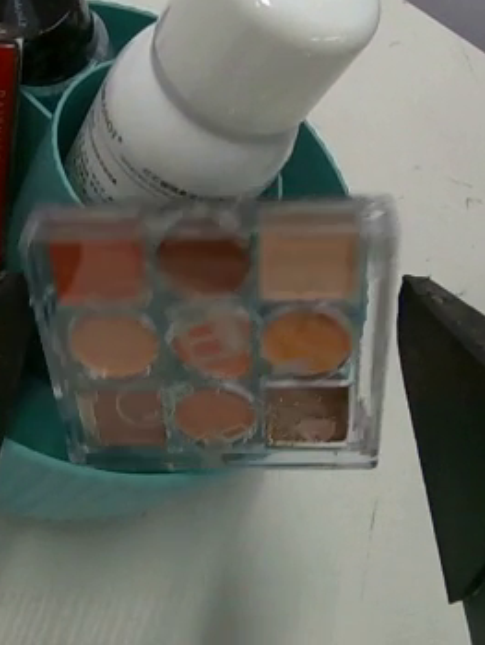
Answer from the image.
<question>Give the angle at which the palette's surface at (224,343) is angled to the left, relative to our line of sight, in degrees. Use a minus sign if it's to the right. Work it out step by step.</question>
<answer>Normal (right, down, forward): x=-0.03, y=0.60, z=-0.80
Result: 4</answer>
